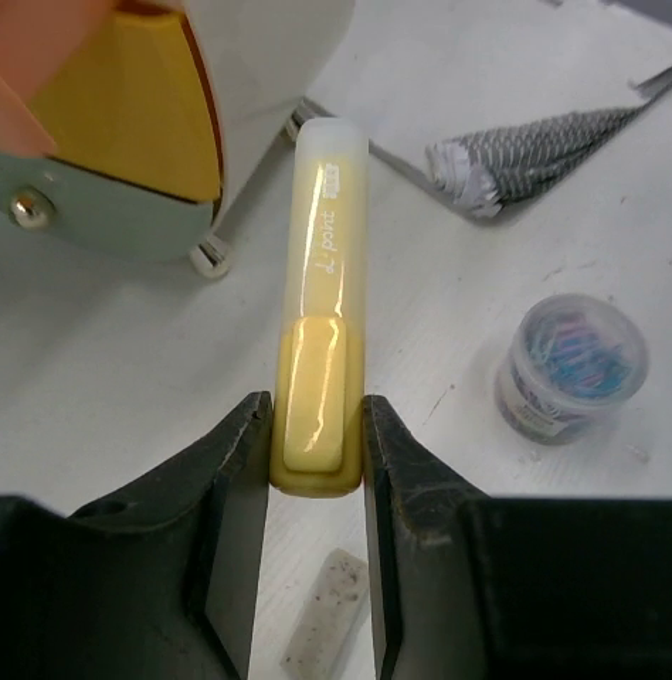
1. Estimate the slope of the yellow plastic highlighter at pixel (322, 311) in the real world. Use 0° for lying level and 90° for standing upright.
2 degrees
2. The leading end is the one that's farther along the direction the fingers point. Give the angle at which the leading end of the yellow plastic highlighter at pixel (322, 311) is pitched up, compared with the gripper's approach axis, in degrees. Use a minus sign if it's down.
13
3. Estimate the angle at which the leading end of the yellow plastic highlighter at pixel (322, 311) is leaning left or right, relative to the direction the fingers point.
right by 1 degree
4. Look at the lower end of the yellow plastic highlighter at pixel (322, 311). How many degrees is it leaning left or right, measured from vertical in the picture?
left by 3 degrees
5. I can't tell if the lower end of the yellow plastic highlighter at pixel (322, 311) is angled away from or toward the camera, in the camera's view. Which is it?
toward
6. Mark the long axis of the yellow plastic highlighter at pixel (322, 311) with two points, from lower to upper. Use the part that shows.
(313, 496) and (331, 119)
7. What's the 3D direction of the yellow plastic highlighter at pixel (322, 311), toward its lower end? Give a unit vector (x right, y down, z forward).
x=-0.03, y=0.89, z=-0.45
